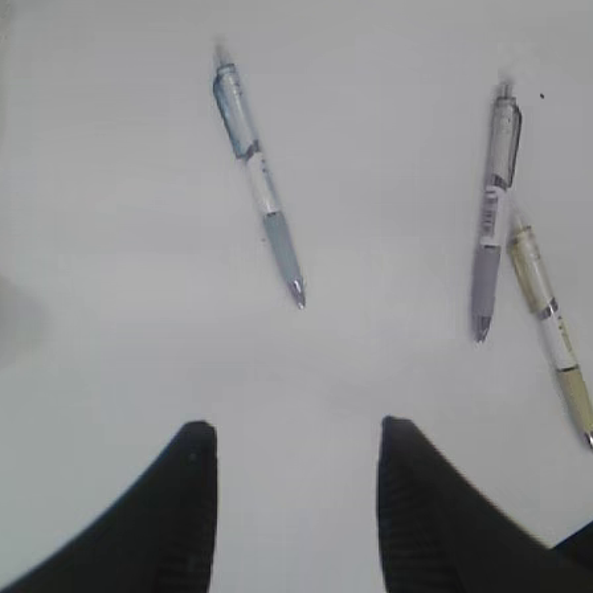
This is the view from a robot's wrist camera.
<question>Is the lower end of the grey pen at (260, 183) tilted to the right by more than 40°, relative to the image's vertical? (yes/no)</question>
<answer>No.</answer>
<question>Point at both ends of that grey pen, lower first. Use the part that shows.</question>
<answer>(304, 307) and (212, 48)</answer>
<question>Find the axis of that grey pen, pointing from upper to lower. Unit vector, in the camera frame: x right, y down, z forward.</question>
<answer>x=0.34, y=0.94, z=0.05</answer>
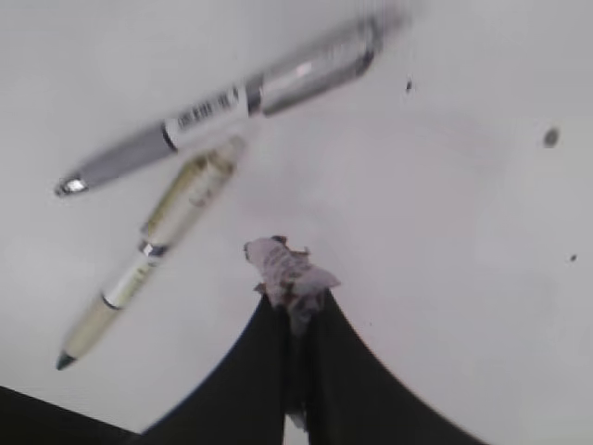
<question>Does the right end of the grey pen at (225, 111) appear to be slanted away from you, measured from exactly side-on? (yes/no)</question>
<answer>No.</answer>
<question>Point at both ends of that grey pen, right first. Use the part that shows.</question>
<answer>(388, 34) and (54, 191)</answer>
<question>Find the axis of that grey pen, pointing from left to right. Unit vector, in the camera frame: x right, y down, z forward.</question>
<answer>x=0.91, y=-0.37, z=-0.21</answer>
